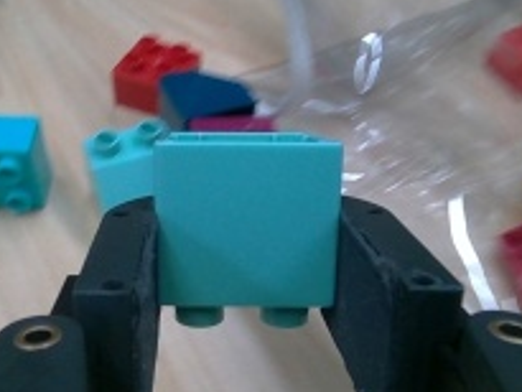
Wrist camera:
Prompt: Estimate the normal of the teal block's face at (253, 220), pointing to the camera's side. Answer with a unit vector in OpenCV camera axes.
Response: (0.08, 0.17, -0.98)

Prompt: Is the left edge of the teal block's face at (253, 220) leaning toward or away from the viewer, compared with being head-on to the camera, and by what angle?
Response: toward by 4°

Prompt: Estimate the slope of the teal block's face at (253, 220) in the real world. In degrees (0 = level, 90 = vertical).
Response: 52°

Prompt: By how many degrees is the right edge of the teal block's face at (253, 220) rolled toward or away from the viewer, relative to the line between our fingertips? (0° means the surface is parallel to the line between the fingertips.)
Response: toward by 2°

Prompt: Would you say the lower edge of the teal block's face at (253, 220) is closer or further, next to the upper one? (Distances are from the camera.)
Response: further

